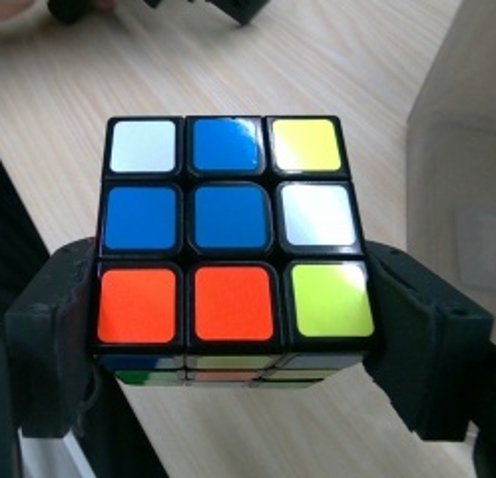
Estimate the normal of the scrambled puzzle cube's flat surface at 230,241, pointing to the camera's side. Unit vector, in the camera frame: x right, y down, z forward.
(0.12, -0.43, -0.89)
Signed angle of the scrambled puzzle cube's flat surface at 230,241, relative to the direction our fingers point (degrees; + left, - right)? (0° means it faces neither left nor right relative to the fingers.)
1
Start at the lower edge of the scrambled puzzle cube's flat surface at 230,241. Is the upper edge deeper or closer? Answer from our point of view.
deeper
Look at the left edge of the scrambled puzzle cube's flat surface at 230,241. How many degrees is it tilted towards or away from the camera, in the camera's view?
5 deg towards
